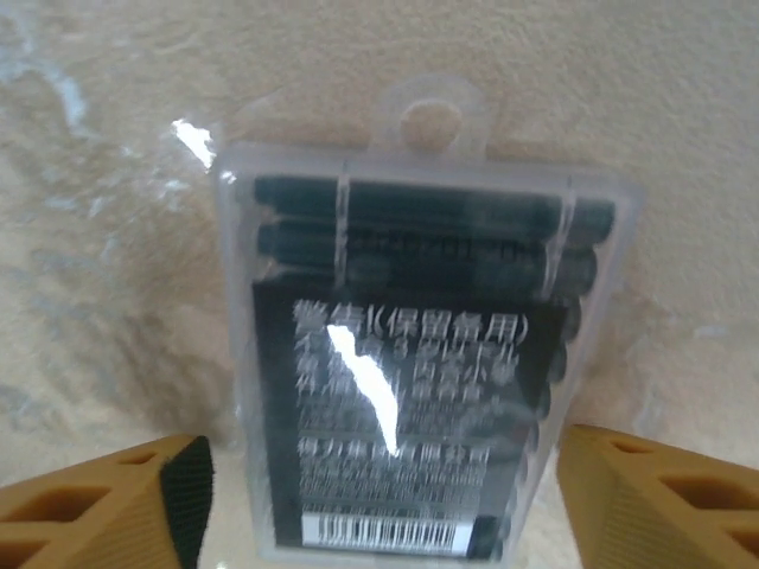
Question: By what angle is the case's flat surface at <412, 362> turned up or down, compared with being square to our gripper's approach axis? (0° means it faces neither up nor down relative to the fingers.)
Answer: 1° down

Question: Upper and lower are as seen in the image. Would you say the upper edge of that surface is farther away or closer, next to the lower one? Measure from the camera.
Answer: closer

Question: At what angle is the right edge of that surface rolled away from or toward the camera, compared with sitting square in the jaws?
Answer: 2° toward

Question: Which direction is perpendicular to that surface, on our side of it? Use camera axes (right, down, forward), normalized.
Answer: (-0.03, 0.45, -0.89)

